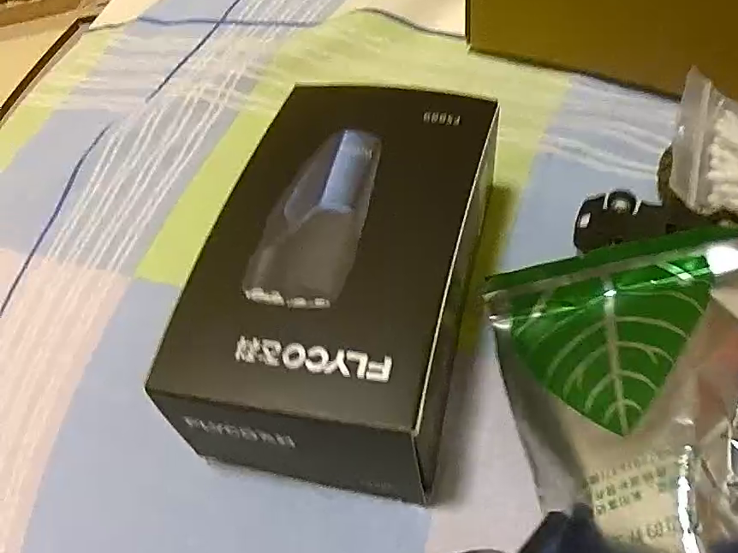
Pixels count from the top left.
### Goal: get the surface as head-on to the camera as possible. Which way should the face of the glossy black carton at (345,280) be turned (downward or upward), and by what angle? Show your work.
Normal (right, down, forward): (-0.14, -0.59, -0.79)
Result: turn it down by 37 deg

